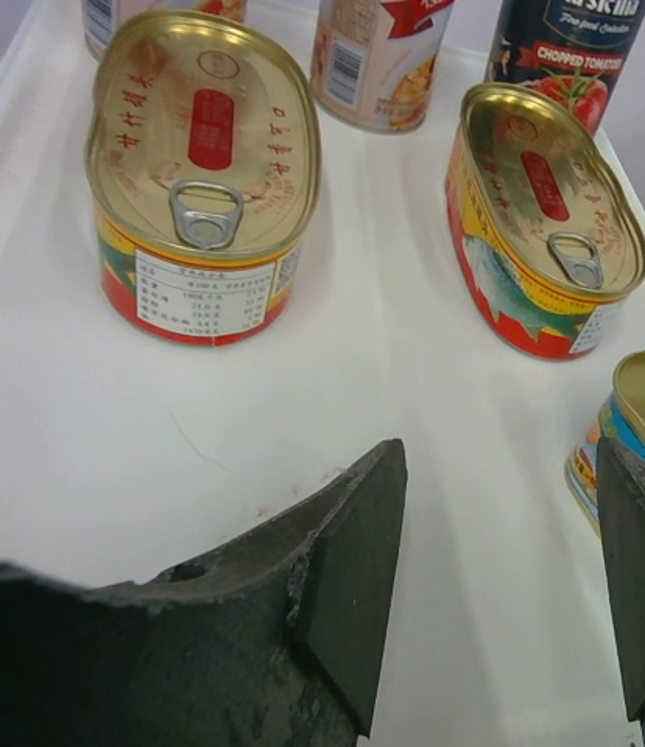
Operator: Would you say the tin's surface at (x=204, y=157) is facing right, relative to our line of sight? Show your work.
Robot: Normal (right, down, forward): [0.17, -0.60, -0.78]
Result: yes
